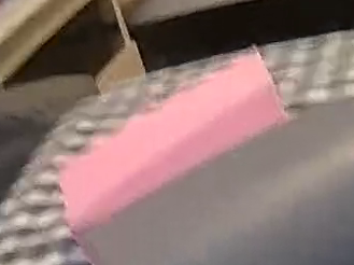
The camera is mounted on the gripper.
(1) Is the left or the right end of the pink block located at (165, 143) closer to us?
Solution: The right end.
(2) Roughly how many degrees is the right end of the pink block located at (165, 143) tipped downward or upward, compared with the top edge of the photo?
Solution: Upward by 31 degrees.
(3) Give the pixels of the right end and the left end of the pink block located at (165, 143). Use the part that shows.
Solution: (274, 83) and (60, 209)
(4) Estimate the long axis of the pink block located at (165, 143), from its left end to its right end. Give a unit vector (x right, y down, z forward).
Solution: x=0.87, y=-0.46, z=-0.18
